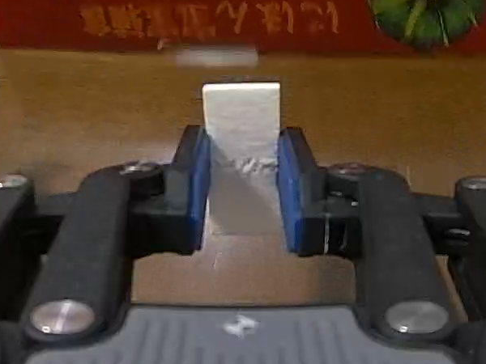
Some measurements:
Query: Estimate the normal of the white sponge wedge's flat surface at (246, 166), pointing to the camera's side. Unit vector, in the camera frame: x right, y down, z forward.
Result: x=-0.09, y=0.27, z=-0.96
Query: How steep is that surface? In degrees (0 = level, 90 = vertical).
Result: 61°
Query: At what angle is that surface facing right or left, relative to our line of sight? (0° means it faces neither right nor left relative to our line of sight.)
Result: 5° left
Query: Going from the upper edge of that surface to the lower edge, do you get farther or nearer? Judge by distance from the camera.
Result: farther
